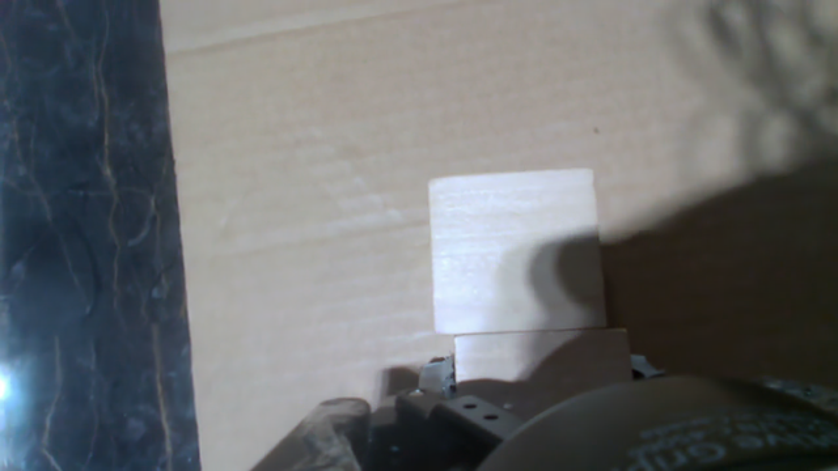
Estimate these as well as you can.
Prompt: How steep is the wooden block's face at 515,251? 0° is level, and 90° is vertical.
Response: 1°.

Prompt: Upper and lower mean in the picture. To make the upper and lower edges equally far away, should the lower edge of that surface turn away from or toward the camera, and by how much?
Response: Turn it 6° away from the camera.

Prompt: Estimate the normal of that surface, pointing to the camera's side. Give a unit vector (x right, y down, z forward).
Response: (-0.11, -0.14, -0.98)

